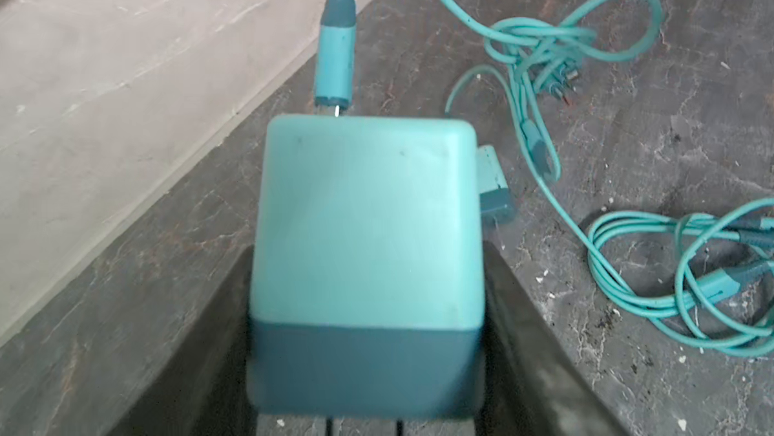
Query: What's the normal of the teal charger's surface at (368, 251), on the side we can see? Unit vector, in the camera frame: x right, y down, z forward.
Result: [0.03, 0.13, -0.99]
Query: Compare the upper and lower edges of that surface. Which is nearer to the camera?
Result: The upper edge
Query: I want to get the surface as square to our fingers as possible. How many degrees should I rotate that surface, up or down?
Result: Turn it 42° down
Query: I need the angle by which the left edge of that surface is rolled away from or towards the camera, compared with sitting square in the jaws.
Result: 1° away from the camera
